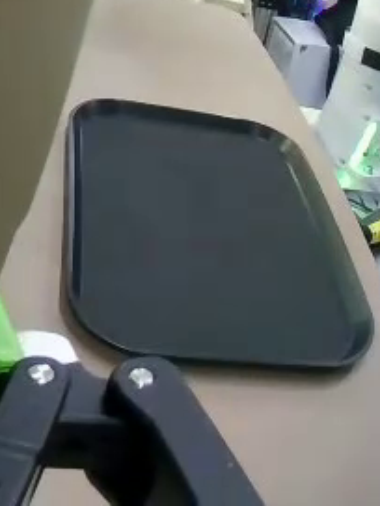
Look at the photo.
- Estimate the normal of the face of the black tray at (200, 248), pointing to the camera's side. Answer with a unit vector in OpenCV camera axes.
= (0.32, -0.74, -0.59)
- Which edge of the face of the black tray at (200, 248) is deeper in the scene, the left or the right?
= Right
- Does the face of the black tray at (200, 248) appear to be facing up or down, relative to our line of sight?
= Up
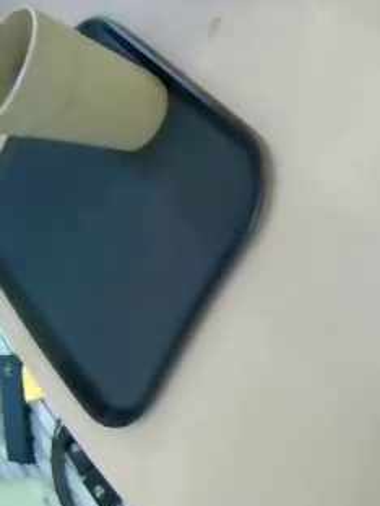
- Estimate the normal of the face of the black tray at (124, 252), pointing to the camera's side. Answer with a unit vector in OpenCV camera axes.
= (-0.64, -0.08, -0.77)
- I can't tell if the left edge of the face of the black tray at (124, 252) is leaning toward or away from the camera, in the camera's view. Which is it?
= Away
